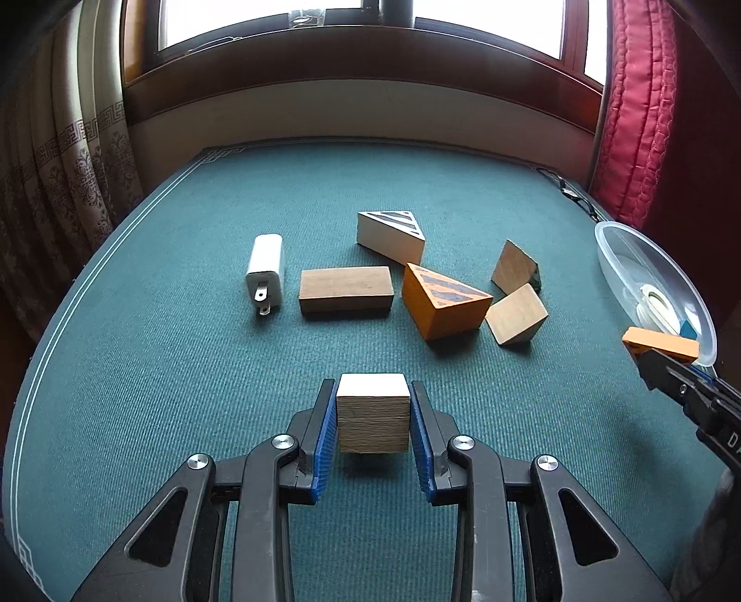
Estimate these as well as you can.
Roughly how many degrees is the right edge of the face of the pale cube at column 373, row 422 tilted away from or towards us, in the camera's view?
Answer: Towards by 1°
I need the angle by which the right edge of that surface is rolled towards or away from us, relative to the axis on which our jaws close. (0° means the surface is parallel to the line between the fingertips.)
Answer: Towards by 2°
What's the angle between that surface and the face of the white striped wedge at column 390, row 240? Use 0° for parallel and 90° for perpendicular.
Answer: 49°
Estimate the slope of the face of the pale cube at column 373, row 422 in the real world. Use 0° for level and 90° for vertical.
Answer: 50°
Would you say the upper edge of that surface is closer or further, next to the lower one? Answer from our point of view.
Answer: Closer
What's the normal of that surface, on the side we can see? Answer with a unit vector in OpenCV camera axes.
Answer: x=-0.03, y=0.12, z=-0.99
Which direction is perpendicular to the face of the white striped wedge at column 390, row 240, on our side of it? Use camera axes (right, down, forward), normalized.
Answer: x=-0.59, y=0.56, z=-0.58
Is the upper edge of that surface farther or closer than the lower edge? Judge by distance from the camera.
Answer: Closer
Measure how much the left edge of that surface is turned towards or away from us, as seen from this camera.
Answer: Away by 37°
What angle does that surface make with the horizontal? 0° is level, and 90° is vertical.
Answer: 89°
